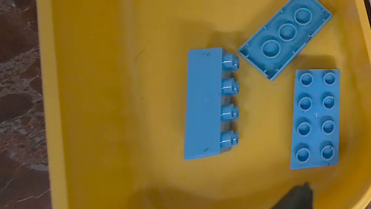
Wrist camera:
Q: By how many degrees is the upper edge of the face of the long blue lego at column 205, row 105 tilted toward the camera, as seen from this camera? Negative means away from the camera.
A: -4
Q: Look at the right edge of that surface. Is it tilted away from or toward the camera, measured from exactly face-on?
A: Toward the camera
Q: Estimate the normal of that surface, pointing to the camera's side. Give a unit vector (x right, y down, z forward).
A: [-0.26, -0.07, -0.96]
